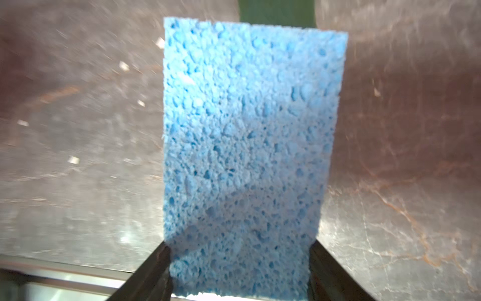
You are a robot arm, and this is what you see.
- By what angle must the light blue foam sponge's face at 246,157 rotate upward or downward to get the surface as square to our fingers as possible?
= Turn it 21° down
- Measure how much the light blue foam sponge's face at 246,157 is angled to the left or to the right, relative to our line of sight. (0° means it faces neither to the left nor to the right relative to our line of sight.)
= 3° right
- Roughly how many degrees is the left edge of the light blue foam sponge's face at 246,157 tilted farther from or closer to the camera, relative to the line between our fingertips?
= 1° farther
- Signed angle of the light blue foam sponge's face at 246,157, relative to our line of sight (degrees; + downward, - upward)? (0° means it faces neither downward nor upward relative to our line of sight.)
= 9
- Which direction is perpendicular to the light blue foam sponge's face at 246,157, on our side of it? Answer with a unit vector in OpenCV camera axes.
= x=0.02, y=0.13, z=-0.99
